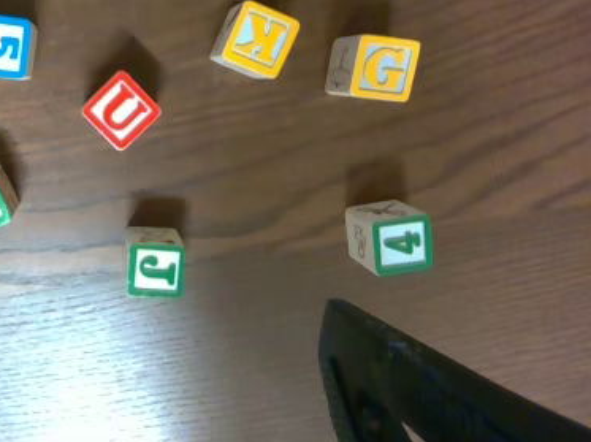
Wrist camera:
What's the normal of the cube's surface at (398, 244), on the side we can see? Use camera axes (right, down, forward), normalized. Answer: [0.33, 0.26, -0.91]
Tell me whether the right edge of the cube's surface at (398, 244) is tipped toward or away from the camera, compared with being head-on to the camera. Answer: away
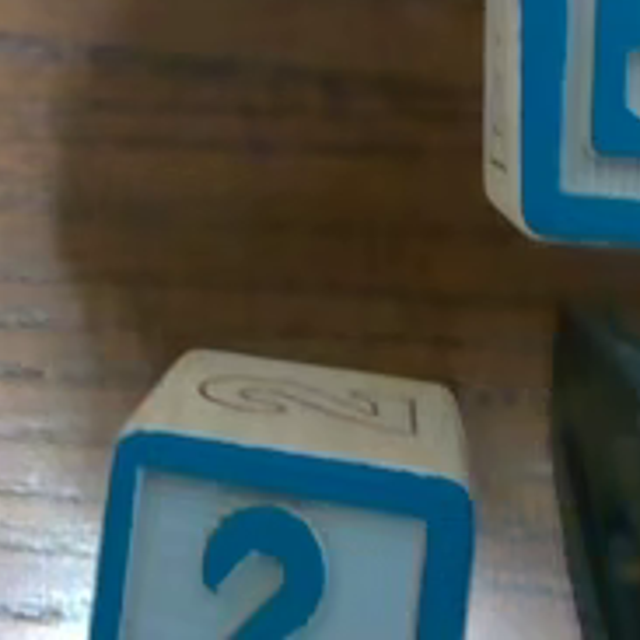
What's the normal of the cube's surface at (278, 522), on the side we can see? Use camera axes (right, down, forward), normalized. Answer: [-0.08, 0.19, -0.98]
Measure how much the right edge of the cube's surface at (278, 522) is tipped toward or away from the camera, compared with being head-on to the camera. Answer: toward by 7 deg
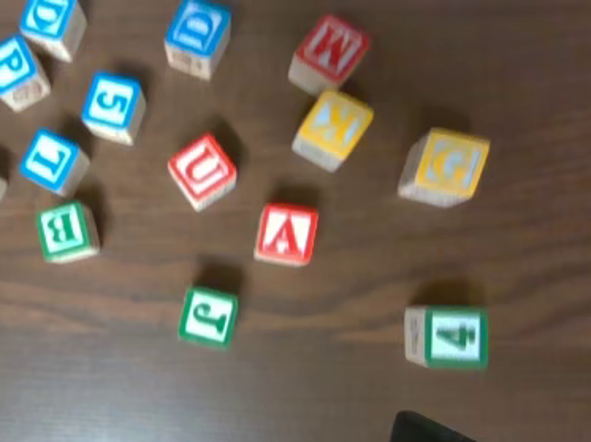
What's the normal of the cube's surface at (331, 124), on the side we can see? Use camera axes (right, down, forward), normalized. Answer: [0.10, -0.10, -0.99]
